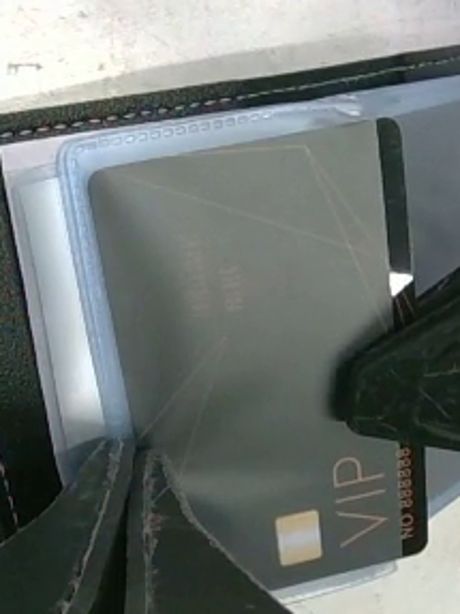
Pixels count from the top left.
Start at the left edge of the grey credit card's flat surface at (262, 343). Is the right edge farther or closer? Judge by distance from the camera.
Farther

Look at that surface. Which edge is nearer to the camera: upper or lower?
The upper edge

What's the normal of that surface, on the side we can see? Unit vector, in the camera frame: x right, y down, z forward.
x=0.37, y=0.18, z=-0.91

